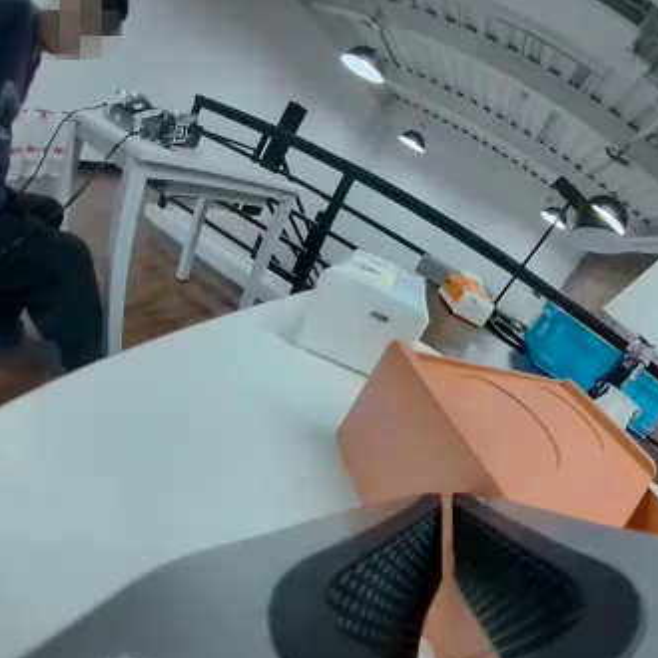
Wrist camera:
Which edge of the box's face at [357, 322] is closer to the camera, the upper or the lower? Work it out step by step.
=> Normal (right, down, forward): (-0.26, 0.36, -0.90)
Result: upper
